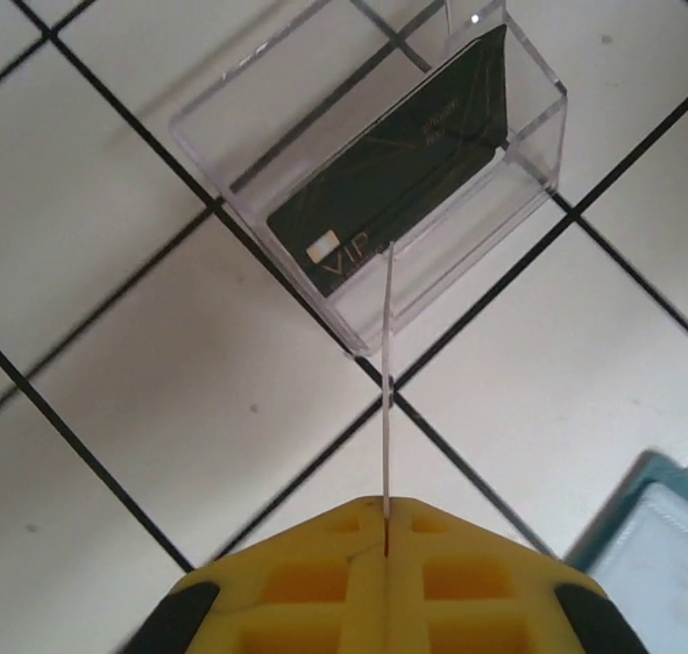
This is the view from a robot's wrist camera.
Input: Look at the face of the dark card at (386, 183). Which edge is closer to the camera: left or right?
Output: left
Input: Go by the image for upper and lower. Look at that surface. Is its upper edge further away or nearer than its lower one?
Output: nearer
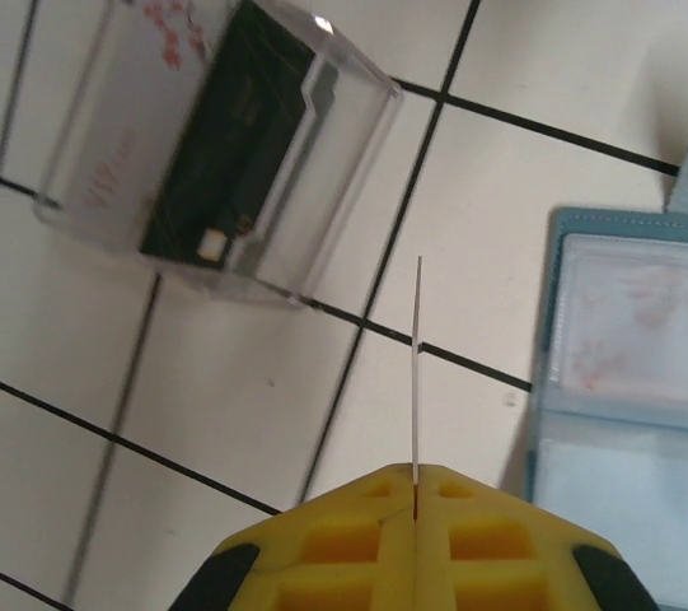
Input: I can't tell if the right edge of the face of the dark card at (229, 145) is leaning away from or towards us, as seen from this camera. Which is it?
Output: away
